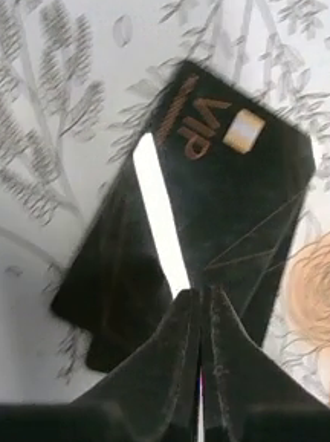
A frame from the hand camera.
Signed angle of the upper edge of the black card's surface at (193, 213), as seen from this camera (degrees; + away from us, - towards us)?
-2
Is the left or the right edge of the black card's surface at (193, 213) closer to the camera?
The left edge.
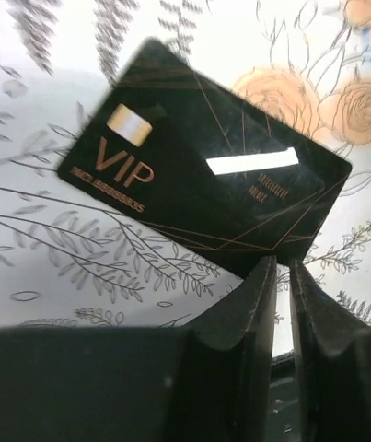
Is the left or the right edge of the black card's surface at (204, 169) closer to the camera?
The left edge.
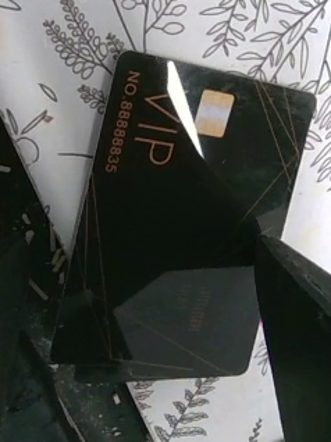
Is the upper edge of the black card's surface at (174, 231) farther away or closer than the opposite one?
Closer.
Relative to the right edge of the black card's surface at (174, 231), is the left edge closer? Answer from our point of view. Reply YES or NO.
YES
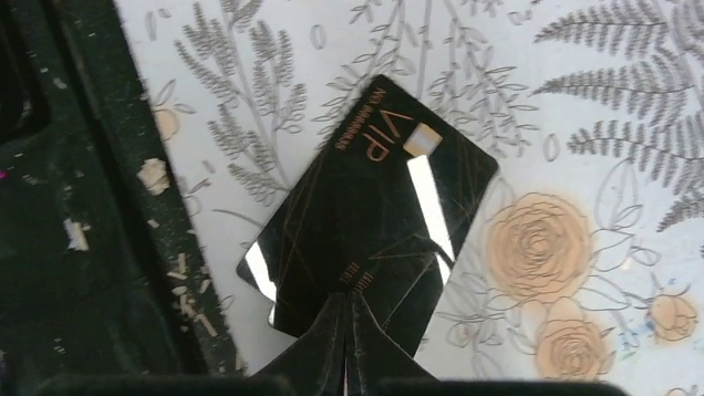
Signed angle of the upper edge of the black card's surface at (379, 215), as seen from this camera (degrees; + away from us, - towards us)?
0
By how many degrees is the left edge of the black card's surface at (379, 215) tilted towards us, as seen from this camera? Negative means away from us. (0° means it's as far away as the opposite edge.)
5
